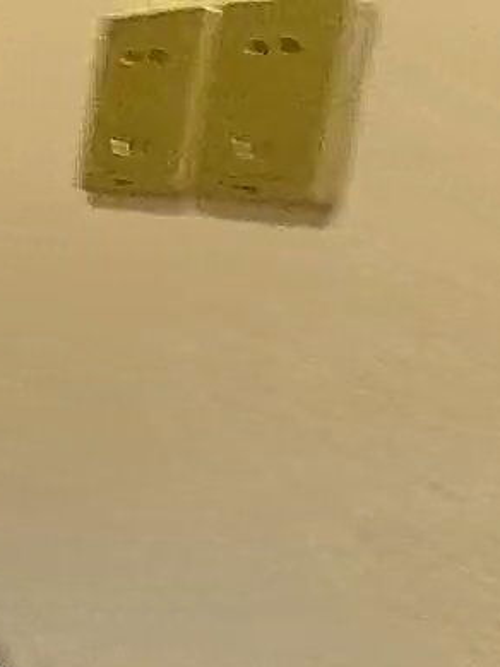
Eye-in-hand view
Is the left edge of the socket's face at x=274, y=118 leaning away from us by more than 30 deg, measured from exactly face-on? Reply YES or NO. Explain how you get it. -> Normal (right, down, forward): [-0.78, -0.03, -0.63]
Result: YES
